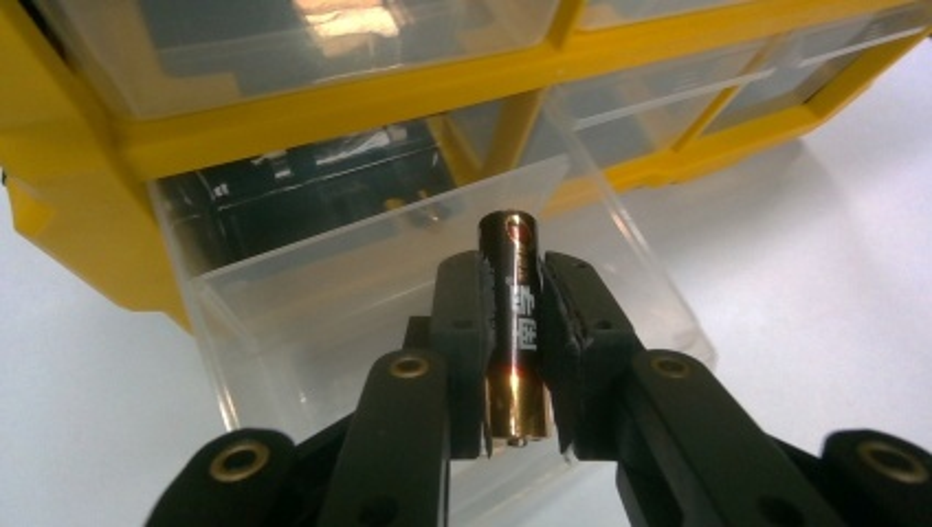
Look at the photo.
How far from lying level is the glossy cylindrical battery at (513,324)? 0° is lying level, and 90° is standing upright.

9°.

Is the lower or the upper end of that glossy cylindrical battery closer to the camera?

Lower.

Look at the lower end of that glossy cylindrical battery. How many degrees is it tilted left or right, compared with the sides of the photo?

Right by 2°.

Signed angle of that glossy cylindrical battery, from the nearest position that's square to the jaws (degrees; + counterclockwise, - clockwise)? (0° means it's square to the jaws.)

1

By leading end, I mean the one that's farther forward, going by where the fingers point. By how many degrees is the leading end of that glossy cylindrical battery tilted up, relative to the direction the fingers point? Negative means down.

57

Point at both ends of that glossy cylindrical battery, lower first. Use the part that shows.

(518,444) and (509,211)

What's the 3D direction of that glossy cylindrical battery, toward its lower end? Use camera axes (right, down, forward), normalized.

x=0.01, y=0.96, z=-0.27

